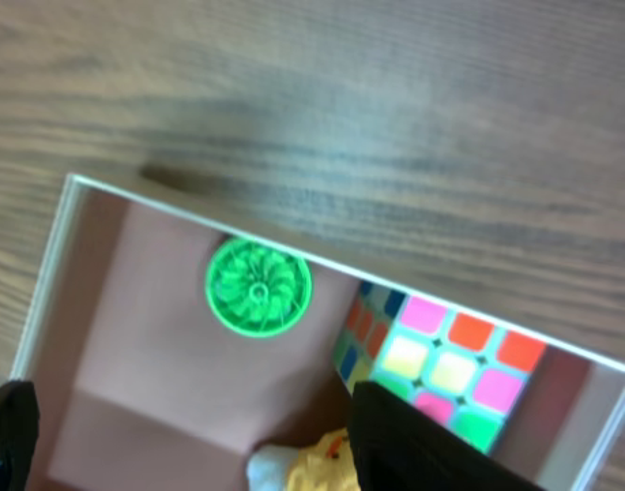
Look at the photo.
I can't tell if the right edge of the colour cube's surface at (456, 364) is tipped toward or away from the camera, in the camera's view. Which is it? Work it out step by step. Normal (right, down, forward): x=0.14, y=0.12, z=-0.98
Result: away
